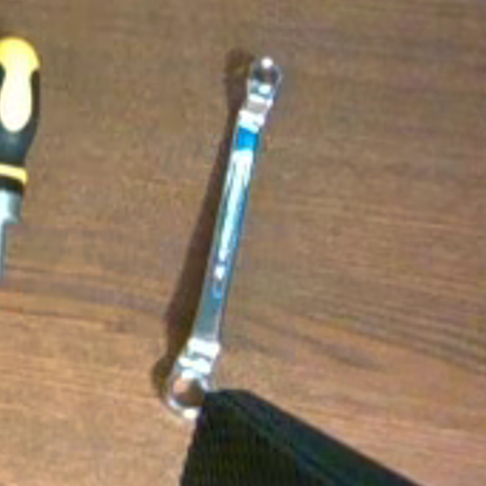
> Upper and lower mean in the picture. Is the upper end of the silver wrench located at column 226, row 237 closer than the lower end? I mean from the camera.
No.
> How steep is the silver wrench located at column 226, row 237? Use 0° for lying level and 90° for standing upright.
0°.
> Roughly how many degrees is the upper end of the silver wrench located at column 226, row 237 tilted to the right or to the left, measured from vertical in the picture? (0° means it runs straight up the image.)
Right by 12°.
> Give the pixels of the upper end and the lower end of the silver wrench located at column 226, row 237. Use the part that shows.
column 264, row 57 and column 187, row 418
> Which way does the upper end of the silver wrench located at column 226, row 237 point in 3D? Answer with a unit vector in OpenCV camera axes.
(0.20, -0.92, 0.34)
